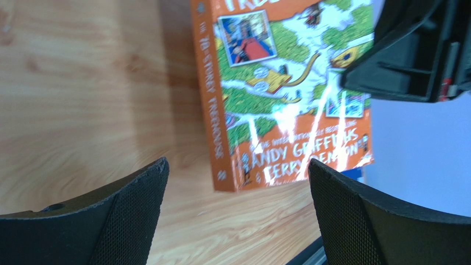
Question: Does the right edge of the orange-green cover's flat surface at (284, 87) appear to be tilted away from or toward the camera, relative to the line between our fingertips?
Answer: Away.

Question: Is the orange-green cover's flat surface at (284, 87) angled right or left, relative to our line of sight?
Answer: Right.

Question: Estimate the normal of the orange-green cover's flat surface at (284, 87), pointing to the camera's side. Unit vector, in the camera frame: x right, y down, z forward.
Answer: (0.28, 0.02, -0.96)

